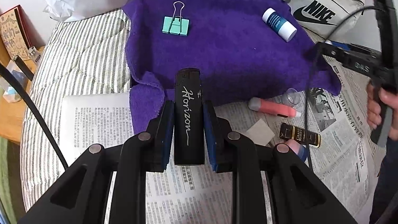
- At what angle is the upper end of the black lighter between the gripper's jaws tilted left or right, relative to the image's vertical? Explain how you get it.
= Ends: upper (189, 68); lower (188, 165)
Result: 1 deg right
